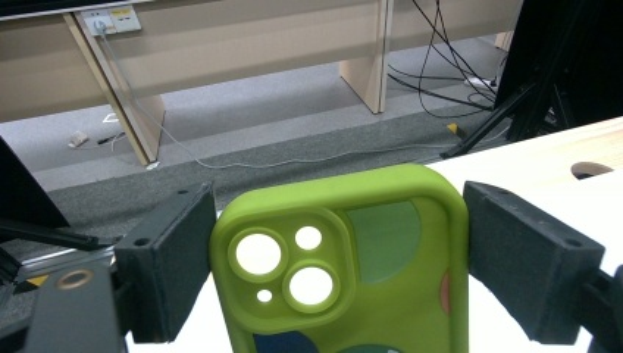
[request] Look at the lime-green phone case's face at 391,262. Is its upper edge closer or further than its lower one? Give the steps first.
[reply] Normal (right, down, forward): x=0.03, y=0.21, z=-0.98
Result: Closer
